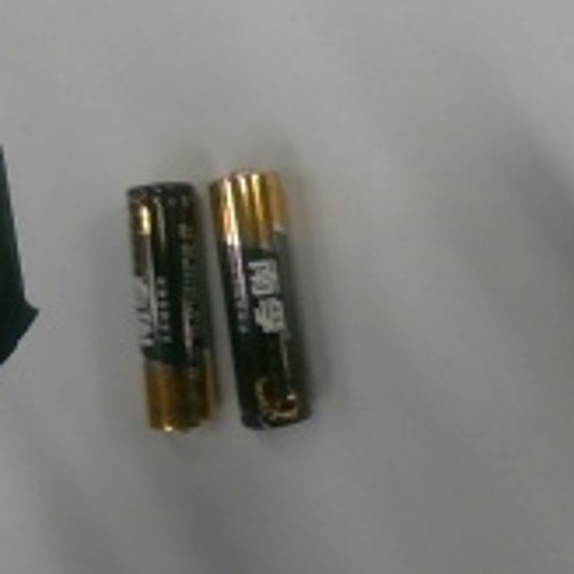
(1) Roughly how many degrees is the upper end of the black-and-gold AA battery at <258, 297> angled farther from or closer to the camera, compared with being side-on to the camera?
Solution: 2 deg closer
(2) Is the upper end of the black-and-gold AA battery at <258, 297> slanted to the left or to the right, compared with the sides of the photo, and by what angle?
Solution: 6 deg left
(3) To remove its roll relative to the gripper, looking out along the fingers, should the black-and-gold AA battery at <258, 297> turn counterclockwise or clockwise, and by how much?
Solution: turn it 8 deg CW
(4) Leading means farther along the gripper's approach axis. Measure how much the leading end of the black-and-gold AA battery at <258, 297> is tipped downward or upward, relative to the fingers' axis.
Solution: 66 deg up
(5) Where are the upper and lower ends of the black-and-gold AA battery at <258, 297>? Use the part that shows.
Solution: <244, 172> and <273, 426>
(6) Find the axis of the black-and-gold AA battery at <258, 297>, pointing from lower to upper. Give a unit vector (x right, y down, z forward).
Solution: [-0.12, -0.99, -0.02]
